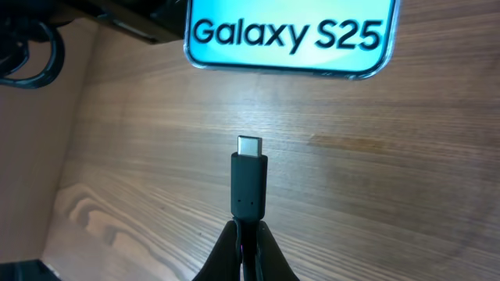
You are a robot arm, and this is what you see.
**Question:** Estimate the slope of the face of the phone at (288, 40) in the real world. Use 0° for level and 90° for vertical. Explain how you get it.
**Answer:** Normal (right, down, forward): x=-0.30, y=0.06, z=-0.95
Up: x=-0.54, y=-0.19, z=-0.82
Result: 21°

